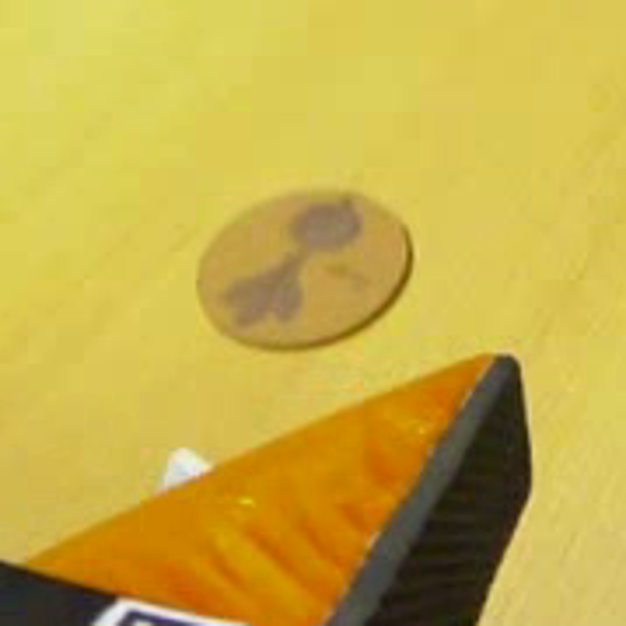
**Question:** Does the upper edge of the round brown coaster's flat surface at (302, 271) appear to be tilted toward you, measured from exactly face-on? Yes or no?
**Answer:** no

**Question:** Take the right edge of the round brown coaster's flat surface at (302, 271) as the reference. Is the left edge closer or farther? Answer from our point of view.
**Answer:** farther

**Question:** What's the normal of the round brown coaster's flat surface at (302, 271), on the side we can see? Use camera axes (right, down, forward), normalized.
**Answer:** [-0.34, -0.57, -0.75]

